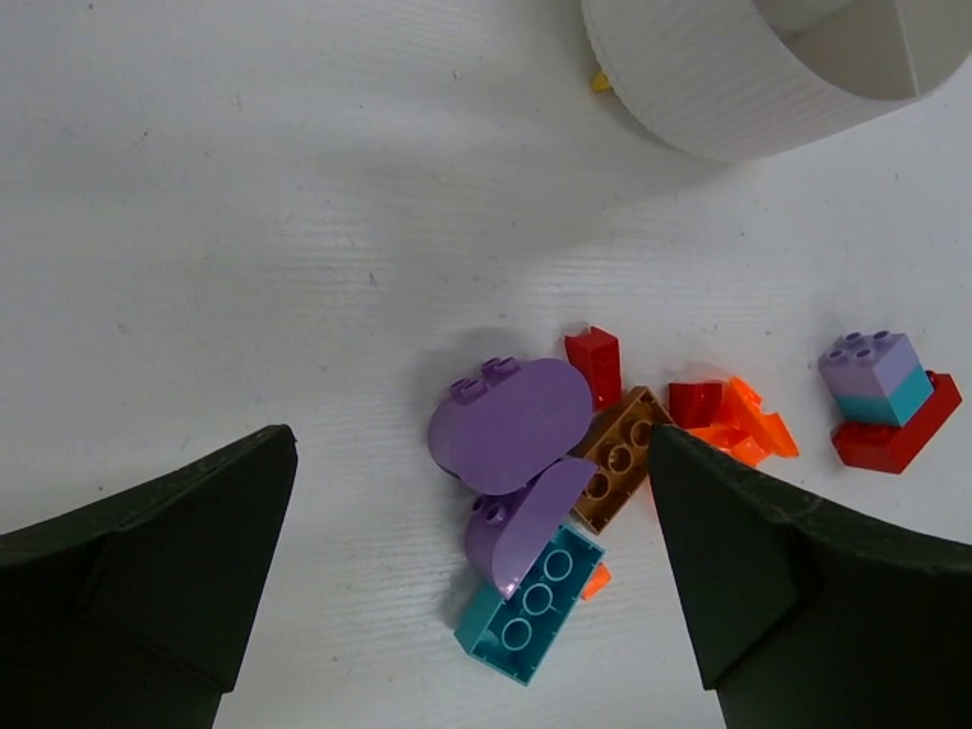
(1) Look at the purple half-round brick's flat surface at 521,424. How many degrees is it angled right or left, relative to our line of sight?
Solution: Right by 24°.
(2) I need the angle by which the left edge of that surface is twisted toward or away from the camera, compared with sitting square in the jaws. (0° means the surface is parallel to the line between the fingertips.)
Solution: Toward by 22°.
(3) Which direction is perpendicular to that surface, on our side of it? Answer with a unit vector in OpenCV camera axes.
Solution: x=0.36, y=0.00, z=-0.93
